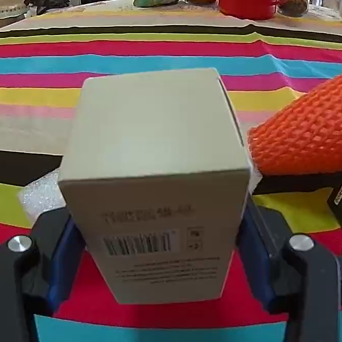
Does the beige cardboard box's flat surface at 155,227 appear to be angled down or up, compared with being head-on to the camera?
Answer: down
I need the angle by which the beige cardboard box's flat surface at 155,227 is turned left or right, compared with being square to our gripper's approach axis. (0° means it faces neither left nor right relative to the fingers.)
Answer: right by 3 deg
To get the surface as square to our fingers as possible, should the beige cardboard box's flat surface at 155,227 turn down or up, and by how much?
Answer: turn it up by 20 deg
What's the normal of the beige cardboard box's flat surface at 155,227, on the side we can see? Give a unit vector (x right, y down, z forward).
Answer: [0.09, 0.73, -0.68]
